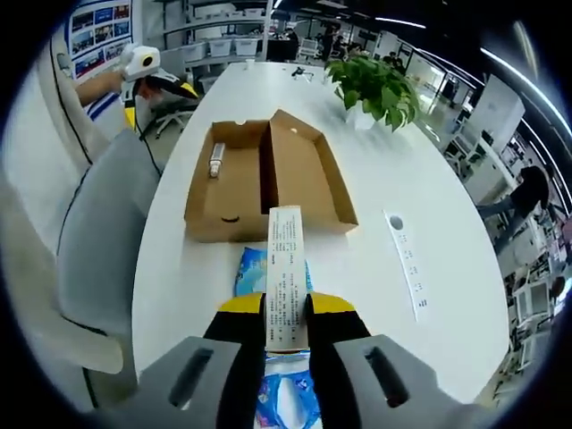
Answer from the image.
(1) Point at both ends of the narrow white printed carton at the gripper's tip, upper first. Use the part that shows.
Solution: <286, 205> and <283, 352>
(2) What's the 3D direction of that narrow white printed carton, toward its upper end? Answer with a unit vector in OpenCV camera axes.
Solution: x=0.02, y=-0.74, z=0.68
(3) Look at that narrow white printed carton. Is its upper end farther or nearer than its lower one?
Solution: farther
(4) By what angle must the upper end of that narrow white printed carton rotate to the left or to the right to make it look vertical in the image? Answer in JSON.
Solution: {"turn": "left", "degrees": 1}
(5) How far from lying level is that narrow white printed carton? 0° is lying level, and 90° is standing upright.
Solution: 9 degrees
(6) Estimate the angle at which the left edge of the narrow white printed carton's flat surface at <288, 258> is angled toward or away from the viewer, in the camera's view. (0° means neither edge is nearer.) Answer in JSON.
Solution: {"direction": "away", "degrees": 1}
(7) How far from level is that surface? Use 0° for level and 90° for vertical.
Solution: 10 degrees
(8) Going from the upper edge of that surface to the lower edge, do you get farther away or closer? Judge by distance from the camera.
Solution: closer
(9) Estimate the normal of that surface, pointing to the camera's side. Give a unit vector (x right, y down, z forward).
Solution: x=-0.02, y=-0.65, z=-0.76
